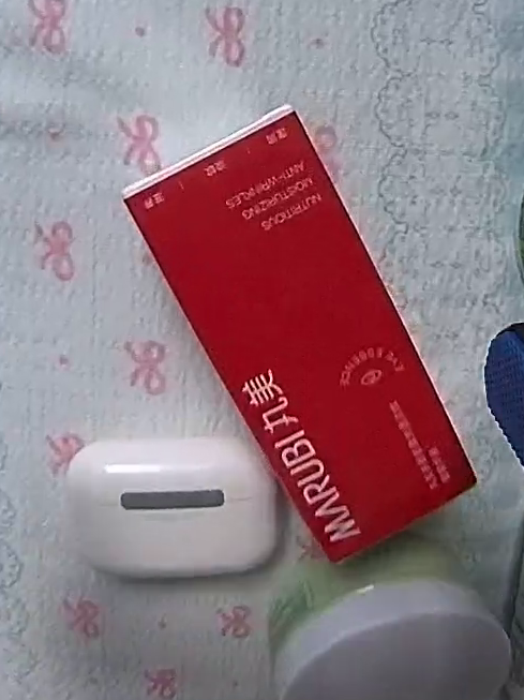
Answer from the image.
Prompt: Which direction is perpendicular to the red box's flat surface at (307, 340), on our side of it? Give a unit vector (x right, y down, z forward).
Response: [0.08, 0.26, -0.96]

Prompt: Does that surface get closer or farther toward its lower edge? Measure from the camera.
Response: farther

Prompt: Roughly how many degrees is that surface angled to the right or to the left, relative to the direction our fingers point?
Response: 0°

